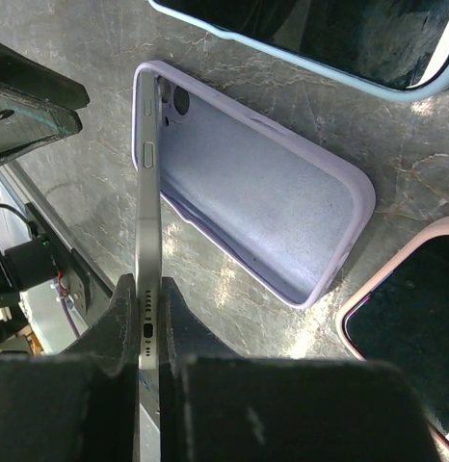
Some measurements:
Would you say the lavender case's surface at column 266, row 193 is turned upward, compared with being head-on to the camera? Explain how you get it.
Normal (right, down, forward): (-0.72, 0.32, -0.62)
Result: No.
